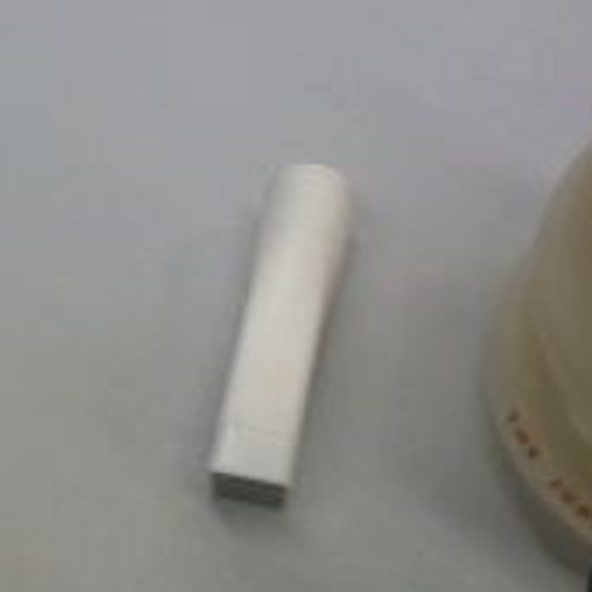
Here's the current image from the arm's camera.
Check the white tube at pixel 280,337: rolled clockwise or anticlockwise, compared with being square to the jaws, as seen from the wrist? clockwise
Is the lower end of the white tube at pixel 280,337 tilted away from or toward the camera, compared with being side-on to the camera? toward the camera
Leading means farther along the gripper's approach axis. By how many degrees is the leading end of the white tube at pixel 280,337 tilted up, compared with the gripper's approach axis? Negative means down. 51
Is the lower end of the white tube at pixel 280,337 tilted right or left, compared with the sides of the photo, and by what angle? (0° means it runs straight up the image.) left by 13°
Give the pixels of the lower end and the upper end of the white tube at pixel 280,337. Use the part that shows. 243,499 and 318,165
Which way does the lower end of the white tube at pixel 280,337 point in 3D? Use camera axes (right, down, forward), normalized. x=-0.17, y=0.83, z=-0.53
